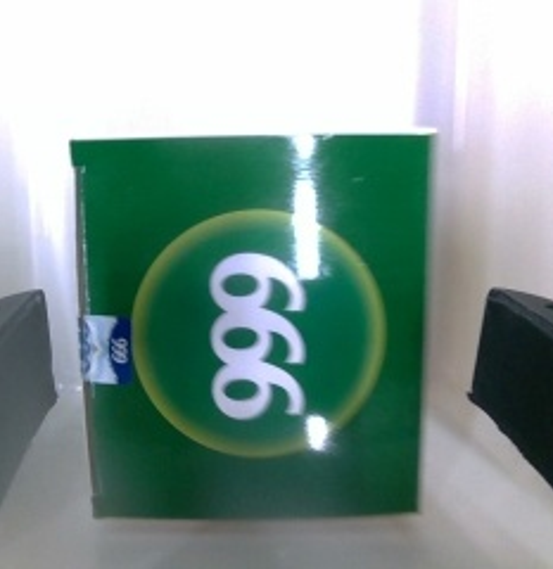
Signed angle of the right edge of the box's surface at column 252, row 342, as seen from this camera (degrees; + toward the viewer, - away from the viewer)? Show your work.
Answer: Normal (right, down, forward): x=0.07, y=0.15, z=-0.99
Result: -1
